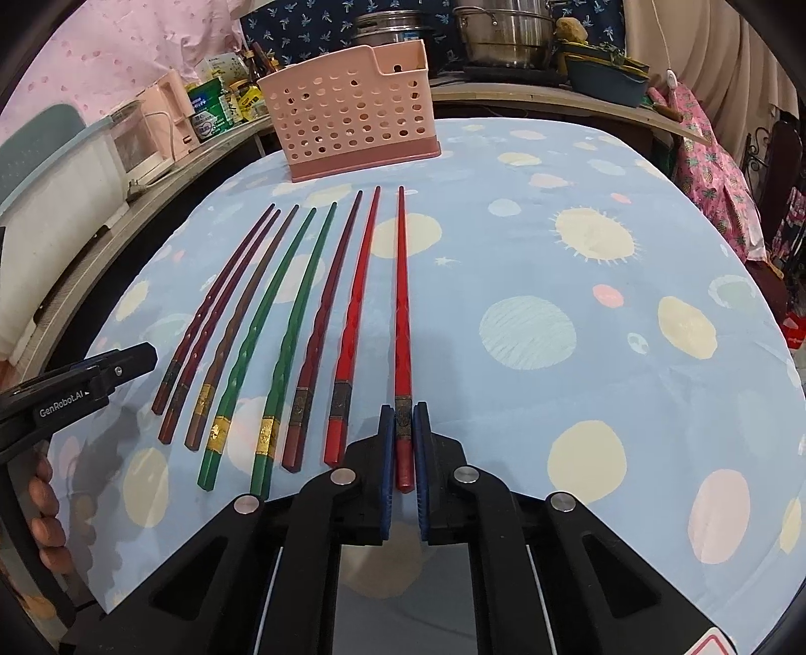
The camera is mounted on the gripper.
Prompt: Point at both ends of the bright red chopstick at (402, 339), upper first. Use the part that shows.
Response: (401, 186) and (404, 493)

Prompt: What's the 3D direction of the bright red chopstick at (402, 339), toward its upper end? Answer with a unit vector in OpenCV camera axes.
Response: (-0.01, -0.76, 0.65)

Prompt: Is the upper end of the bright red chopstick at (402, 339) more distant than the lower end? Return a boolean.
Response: True

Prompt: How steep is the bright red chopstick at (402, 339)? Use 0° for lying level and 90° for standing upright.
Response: 1°.

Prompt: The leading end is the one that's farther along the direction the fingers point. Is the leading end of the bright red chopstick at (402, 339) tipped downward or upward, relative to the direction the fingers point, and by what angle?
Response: 37° up.

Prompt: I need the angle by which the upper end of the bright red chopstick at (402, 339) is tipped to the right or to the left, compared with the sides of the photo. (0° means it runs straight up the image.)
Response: 1° left.

